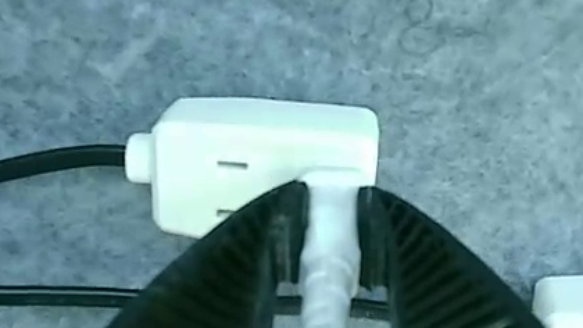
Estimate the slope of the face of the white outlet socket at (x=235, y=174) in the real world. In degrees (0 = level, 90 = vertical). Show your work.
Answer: Normal (right, down, forward): [-0.11, 0.44, -0.89]
Up: [-0.06, 0.43, -0.90]
Result: 3°
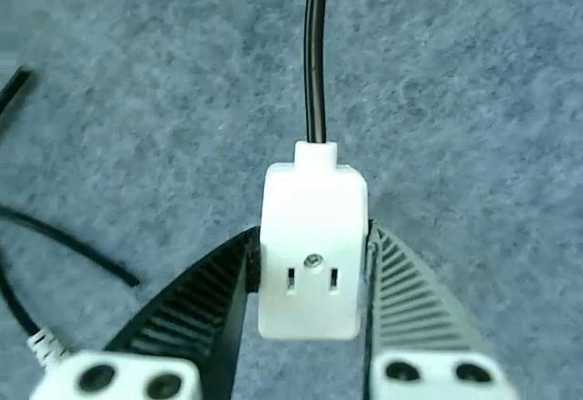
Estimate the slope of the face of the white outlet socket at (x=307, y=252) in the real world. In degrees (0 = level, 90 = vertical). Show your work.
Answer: Normal (right, down, forward): [-0.02, 0.12, -0.99]
Up: [-0.08, 0.33, -0.94]
Result: 13°
